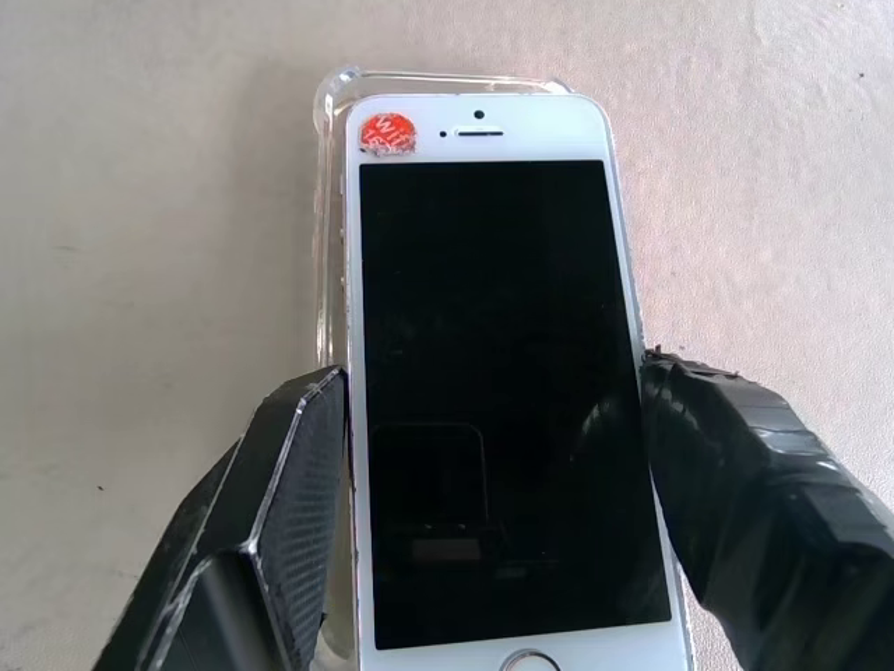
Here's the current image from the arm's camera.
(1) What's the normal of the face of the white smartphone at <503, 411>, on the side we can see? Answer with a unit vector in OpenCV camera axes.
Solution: x=0.07, y=-0.27, z=-0.96
